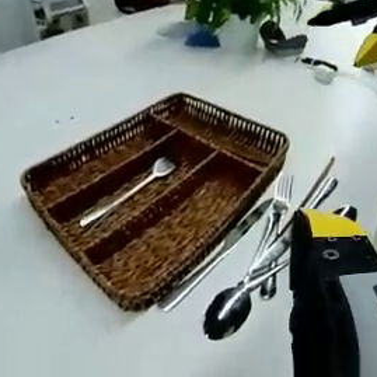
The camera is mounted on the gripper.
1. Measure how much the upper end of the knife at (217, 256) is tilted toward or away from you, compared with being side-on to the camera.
30 deg away.
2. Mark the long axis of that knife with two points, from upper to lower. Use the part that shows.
(267, 197) and (162, 309)
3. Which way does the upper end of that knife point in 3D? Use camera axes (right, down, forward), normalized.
[0.63, -0.55, 0.55]
